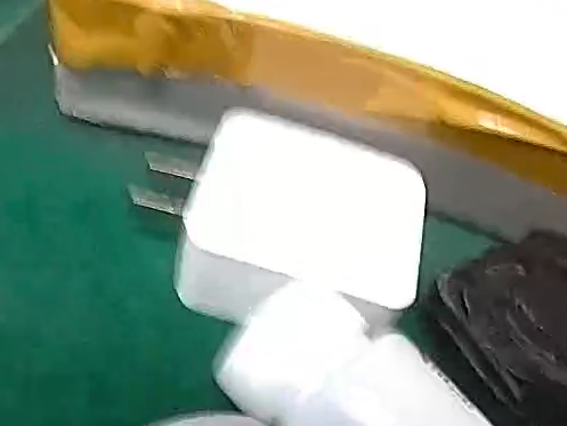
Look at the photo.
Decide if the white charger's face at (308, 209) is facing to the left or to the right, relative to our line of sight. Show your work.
Normal (right, down, forward): x=0.21, y=-0.64, z=-0.74
Result: right
